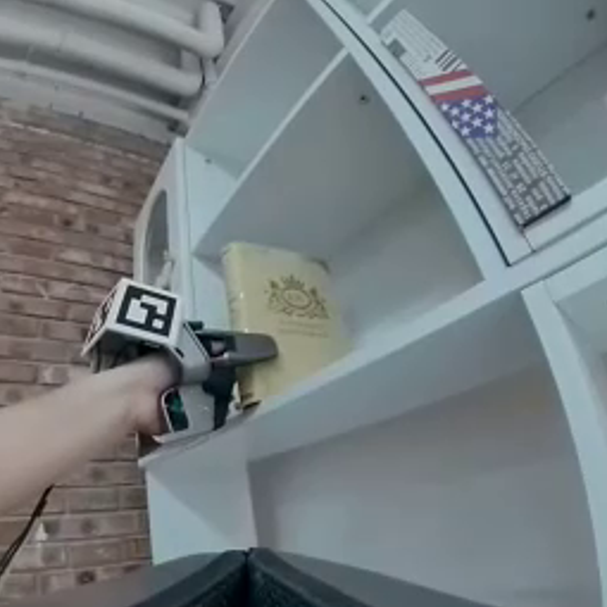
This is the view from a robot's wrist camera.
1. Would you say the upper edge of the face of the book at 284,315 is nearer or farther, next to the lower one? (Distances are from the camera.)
Farther.
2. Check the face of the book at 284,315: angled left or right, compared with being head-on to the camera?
Right.
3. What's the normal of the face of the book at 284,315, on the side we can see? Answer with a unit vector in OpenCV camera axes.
[0.51, -0.50, -0.70]
